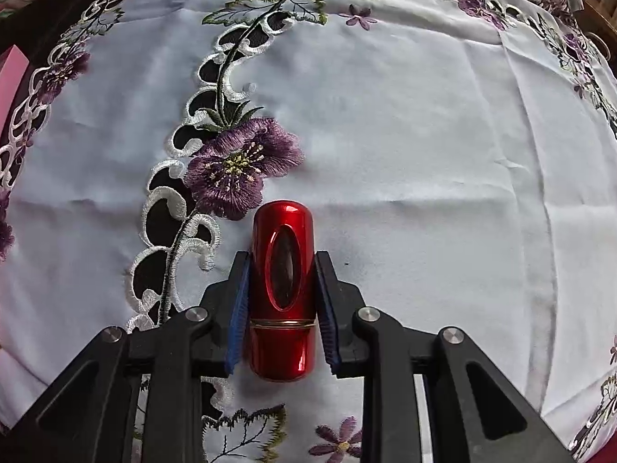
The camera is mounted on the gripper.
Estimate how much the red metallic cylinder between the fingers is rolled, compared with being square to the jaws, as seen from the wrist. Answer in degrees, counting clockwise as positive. 0
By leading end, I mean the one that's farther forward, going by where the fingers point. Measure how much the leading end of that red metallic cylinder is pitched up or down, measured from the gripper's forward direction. 58 deg up
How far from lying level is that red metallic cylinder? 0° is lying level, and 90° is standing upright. 4 deg
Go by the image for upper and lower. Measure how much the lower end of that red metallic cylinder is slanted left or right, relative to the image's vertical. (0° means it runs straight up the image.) 0 deg
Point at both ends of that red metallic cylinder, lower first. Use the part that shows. column 283, row 381 and column 282, row 200
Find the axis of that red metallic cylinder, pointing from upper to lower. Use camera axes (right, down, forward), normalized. [0.02, 0.99, -0.13]
